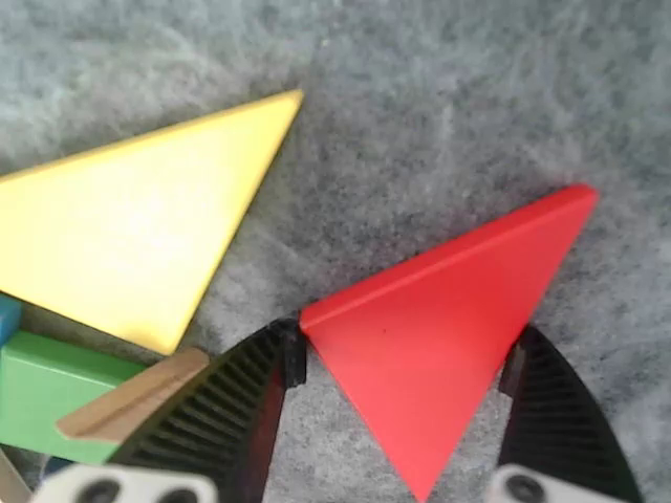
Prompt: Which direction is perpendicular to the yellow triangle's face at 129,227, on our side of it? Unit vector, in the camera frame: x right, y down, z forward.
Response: (-0.02, 0.43, -0.90)

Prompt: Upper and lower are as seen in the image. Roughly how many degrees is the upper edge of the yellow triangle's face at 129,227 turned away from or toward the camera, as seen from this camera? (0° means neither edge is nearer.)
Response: 25 deg toward.

